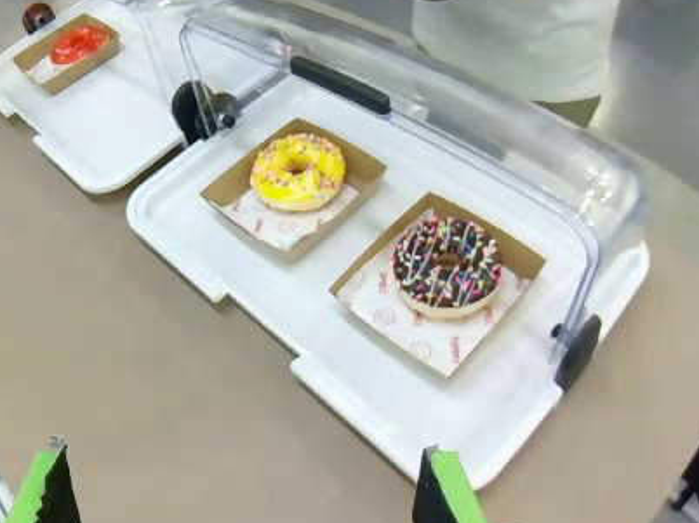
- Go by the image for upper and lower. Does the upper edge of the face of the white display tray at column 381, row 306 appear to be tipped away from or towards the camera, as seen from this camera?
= Away from the camera
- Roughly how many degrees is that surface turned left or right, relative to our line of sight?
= Left by 3°
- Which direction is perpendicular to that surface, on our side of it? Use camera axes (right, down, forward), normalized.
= x=-0.09, y=-0.59, z=-0.81
